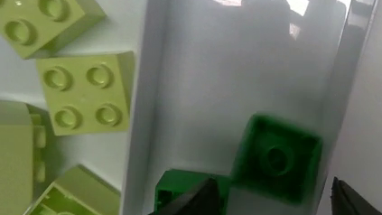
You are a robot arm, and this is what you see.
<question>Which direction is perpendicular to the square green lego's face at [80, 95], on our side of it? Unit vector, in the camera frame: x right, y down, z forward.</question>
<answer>x=-0.15, y=0.23, z=-0.96</answer>
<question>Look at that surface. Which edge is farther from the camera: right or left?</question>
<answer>left</answer>
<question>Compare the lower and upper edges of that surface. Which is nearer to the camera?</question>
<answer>upper</answer>
